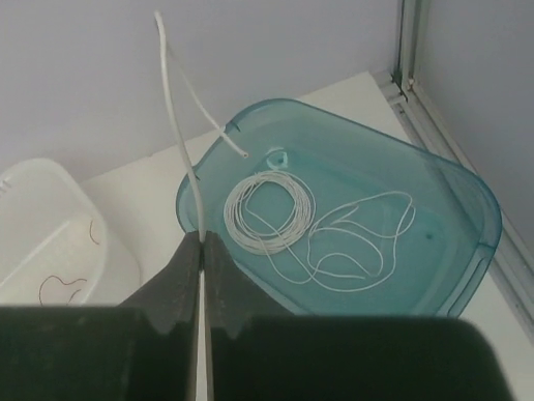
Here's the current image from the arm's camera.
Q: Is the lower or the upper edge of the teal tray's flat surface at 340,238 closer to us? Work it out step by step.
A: Normal (right, down, forward): [-0.20, -0.45, -0.87]
Result: Lower.
